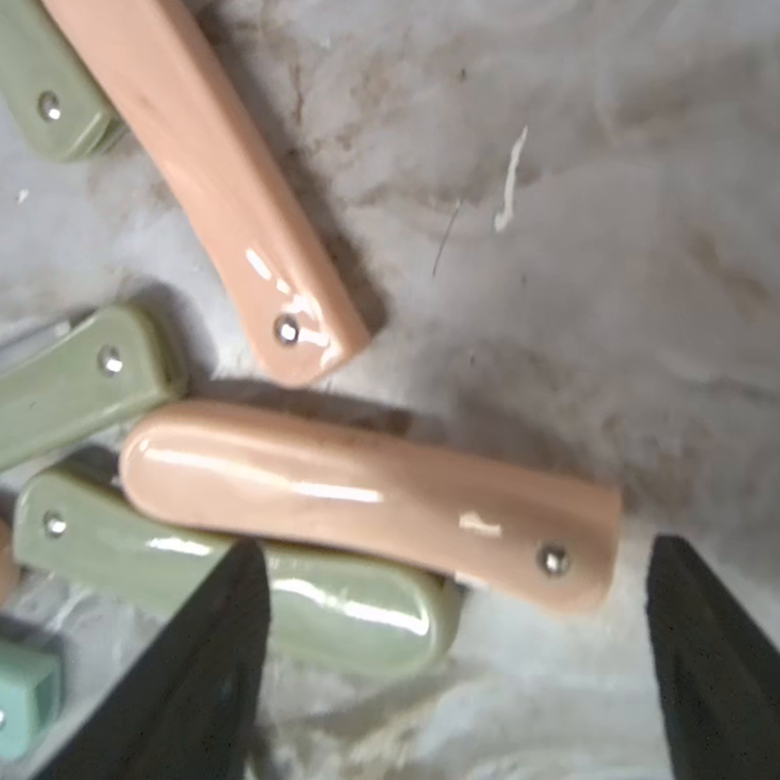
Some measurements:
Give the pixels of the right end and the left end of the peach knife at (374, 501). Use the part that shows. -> (618, 558) and (124, 442)
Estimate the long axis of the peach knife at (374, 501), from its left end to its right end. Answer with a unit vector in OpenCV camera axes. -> (0.95, 0.18, -0.26)
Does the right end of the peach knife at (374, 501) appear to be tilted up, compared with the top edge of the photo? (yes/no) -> No
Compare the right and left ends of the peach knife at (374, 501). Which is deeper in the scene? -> Left
